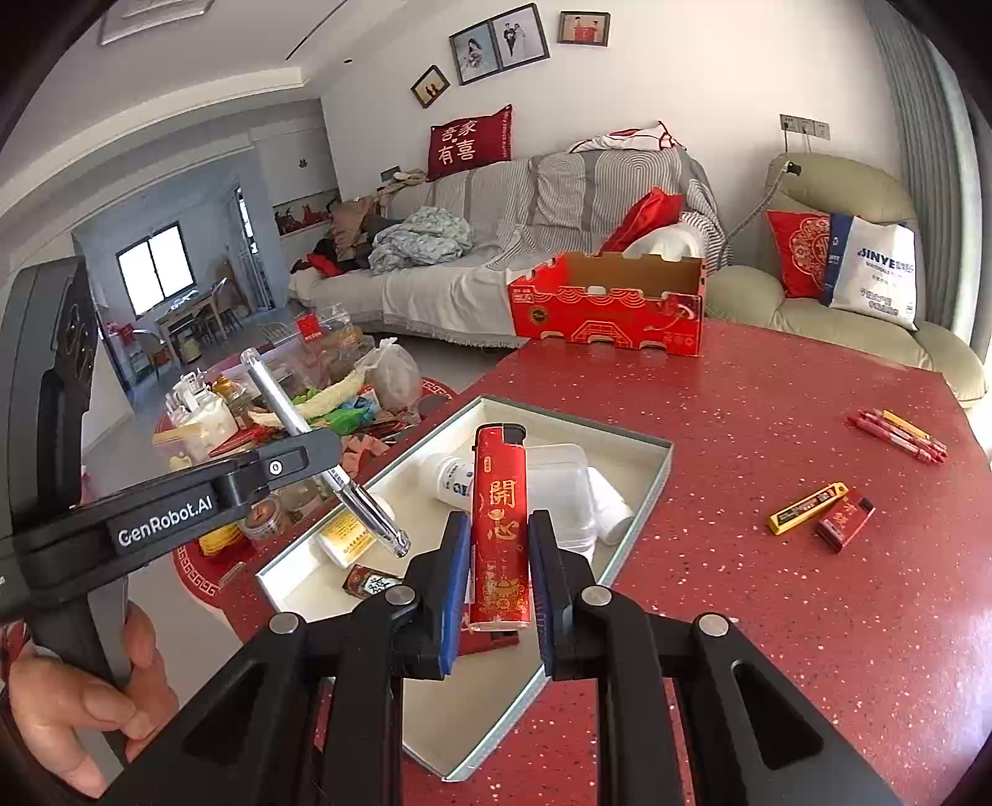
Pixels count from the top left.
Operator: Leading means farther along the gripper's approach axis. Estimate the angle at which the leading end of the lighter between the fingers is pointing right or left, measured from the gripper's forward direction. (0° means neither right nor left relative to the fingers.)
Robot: Left by 1°.
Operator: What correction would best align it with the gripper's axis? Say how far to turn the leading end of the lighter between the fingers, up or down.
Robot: Turn it down by 35°.
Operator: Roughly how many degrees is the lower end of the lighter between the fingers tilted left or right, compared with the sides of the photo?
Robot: Right by 1°.
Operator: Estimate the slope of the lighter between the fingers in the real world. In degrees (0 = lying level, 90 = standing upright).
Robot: 15°.
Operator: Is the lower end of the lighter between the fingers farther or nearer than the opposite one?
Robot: Nearer.
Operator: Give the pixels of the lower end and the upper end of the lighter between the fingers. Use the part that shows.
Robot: (502, 631) and (499, 423)
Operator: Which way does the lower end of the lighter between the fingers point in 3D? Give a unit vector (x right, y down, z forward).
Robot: (0.00, 0.73, -0.68)
